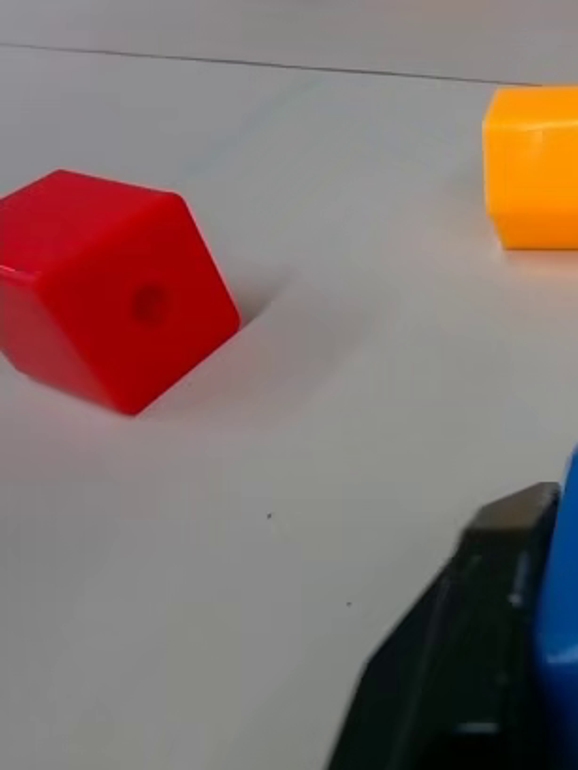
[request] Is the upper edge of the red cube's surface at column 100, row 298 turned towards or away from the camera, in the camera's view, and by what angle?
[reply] towards the camera by 12 degrees
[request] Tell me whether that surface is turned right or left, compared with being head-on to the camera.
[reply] right
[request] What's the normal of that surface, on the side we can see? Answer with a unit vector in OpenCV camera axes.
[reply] [0.70, 0.24, -0.67]
